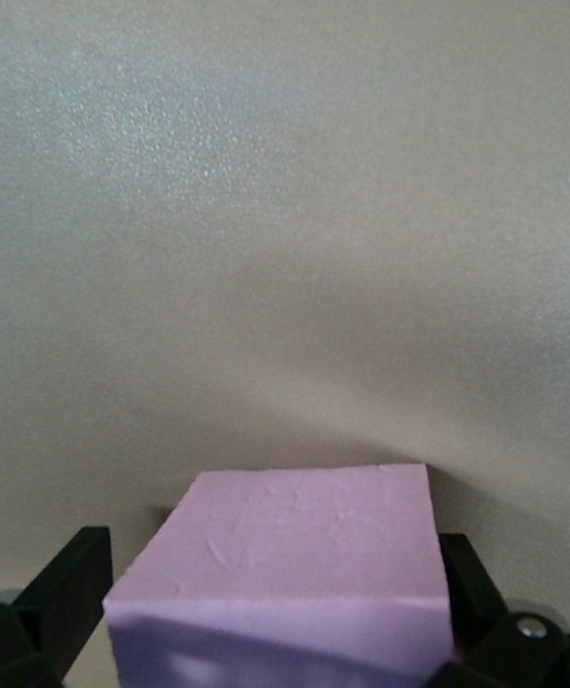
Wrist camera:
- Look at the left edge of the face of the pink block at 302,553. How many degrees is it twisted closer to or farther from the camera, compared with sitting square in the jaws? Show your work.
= Normal (right, down, forward): (-0.09, -0.97, -0.23)
Line between the fingertips: (1.00, -0.02, -0.05)
Result: Farther by 4°
